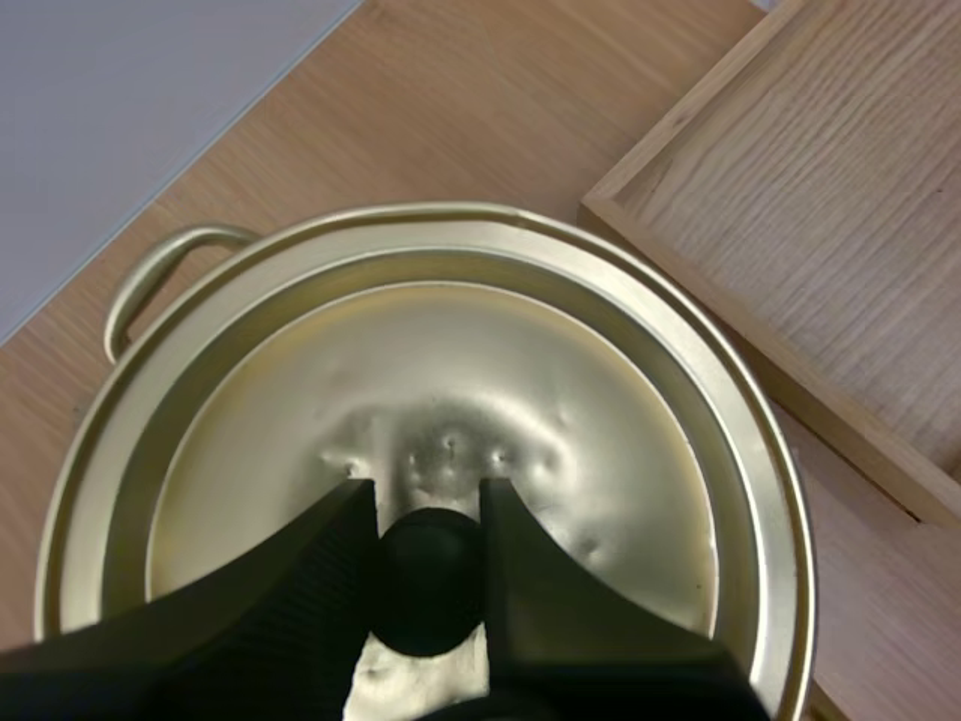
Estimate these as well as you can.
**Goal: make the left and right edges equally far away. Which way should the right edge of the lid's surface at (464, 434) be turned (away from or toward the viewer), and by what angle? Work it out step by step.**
Normal (right, down, forward): x=-0.03, y=-0.18, z=-0.98
Result: turn it 3° away from the viewer

